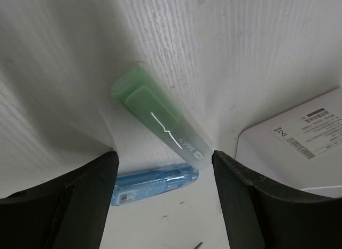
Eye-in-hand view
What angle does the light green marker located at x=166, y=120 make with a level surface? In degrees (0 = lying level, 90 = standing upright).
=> 1 deg
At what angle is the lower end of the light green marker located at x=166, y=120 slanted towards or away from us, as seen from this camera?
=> 51 deg away
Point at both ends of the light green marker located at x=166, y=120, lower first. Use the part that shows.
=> x=207, y=165 and x=123, y=74
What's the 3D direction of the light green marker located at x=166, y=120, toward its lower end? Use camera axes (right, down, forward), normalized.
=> (0.46, 0.50, 0.73)
